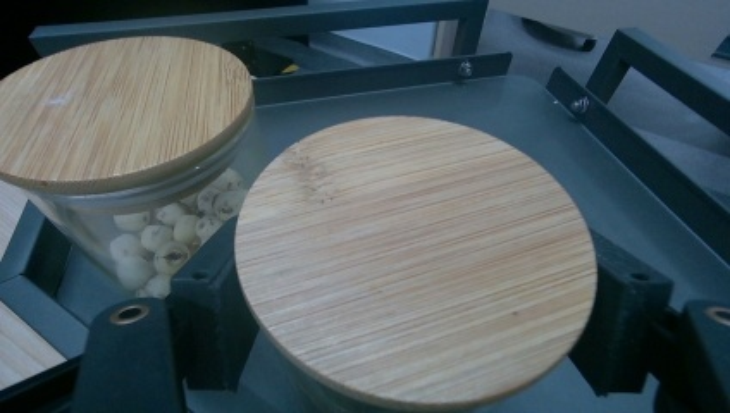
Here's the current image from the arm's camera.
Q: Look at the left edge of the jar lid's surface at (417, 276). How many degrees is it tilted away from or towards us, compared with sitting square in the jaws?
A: Towards us by 1 degree
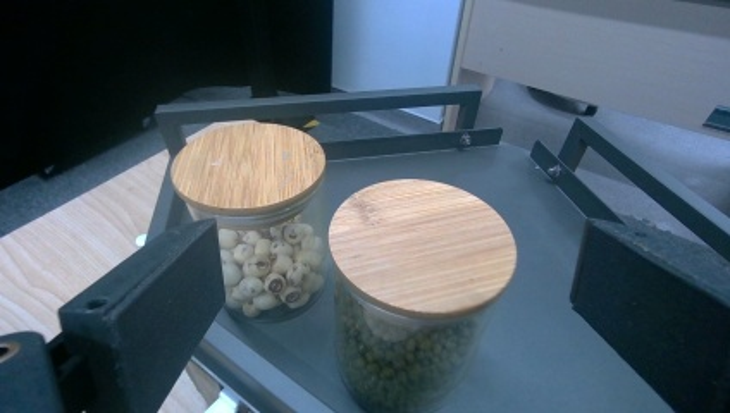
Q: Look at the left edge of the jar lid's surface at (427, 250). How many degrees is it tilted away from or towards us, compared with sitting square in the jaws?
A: Towards us by 1 degree
